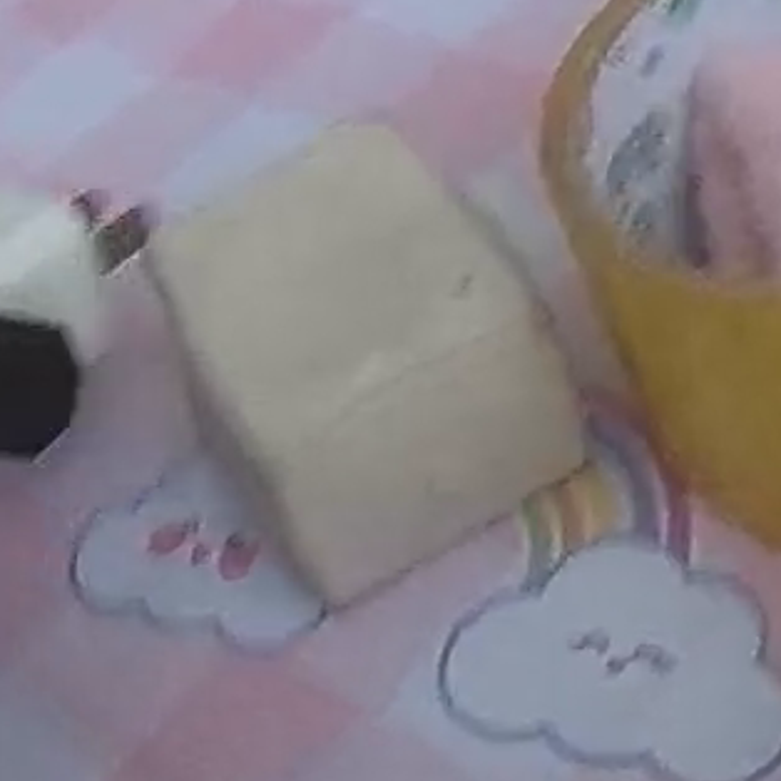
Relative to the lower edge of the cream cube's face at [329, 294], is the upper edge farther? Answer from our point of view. yep
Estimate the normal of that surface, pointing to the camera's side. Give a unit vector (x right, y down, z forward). x=-0.28, y=-0.65, z=-0.71
